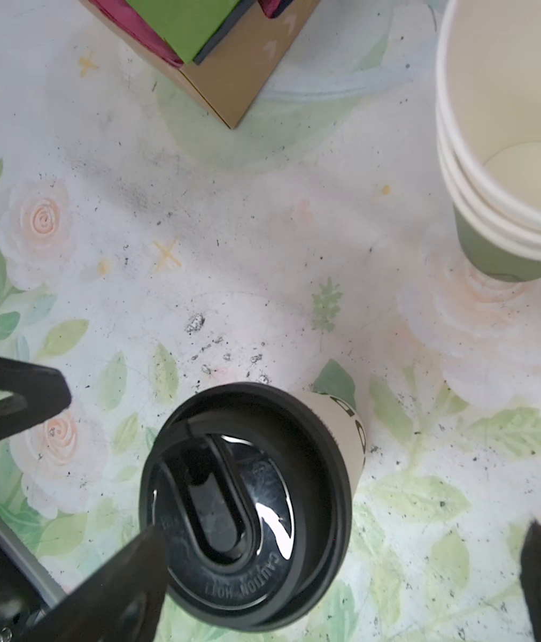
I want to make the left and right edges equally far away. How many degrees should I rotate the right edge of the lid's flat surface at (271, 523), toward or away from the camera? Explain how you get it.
Normal (right, down, forward): [-0.40, -0.07, -0.91]
Result: turn it away from the camera by 24°
